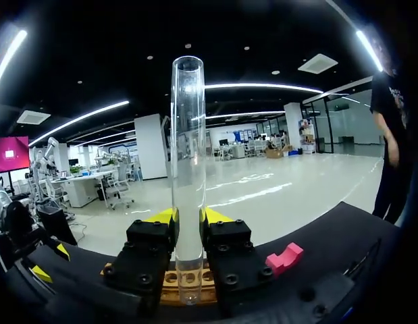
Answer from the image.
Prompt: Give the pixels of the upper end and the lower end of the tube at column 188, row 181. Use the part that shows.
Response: column 189, row 56 and column 189, row 304

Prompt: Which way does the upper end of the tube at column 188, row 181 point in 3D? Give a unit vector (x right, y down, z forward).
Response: (0.00, -1.00, 0.02)

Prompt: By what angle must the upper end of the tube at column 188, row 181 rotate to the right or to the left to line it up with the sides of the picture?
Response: 0°

